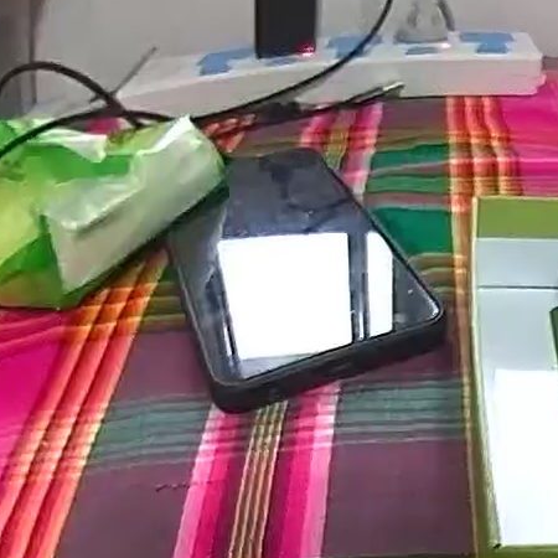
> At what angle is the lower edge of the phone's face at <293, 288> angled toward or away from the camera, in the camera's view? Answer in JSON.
{"direction": "toward", "degrees": 58}
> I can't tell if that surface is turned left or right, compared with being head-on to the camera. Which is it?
left
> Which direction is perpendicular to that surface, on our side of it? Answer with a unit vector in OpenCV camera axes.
[-0.14, -0.84, -0.52]
